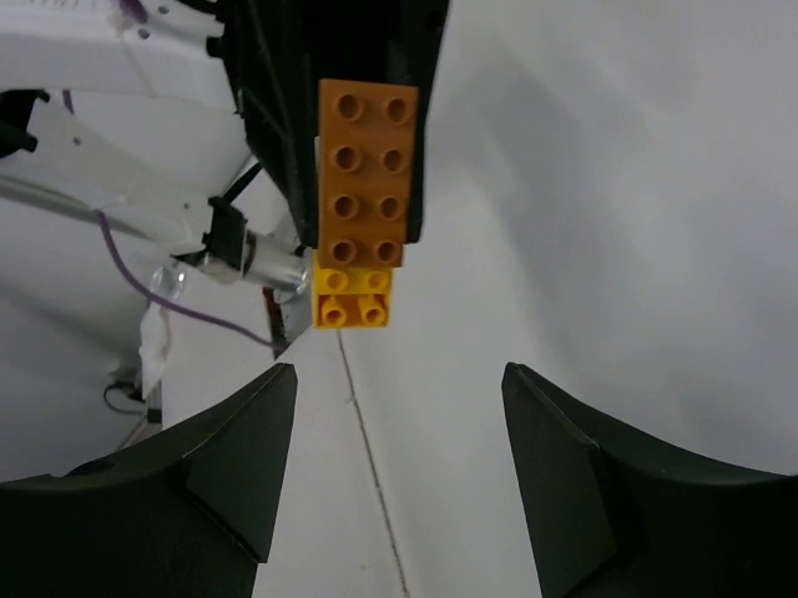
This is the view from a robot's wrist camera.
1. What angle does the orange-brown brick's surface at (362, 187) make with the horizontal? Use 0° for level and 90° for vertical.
71°
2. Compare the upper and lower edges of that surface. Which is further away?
Lower
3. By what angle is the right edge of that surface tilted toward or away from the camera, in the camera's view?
Away by 9°
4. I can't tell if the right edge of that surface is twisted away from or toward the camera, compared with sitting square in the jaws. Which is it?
Away
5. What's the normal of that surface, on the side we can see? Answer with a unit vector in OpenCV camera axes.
x=0.23, y=0.42, z=-0.88
